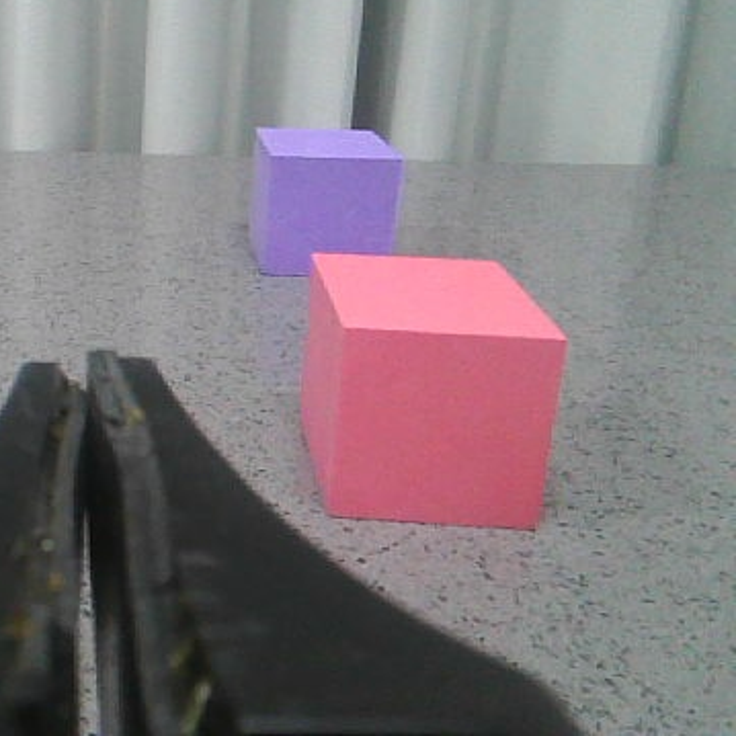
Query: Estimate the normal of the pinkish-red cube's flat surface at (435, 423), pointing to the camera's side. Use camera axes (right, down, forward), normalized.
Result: [0.15, 0.45, -0.88]
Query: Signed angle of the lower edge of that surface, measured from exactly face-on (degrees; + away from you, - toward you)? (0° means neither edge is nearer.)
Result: 30
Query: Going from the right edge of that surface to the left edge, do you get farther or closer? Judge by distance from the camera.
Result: closer
